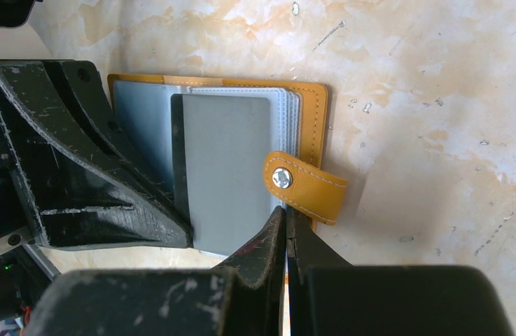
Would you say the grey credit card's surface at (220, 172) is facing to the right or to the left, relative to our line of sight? To the left.
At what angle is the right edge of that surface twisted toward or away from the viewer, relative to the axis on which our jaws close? Toward the viewer by 21 degrees.
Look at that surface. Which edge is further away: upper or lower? The lower edge.
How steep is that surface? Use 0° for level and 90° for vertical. 8 degrees.
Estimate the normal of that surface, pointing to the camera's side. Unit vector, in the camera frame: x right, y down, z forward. (-0.47, 0.17, -0.87)
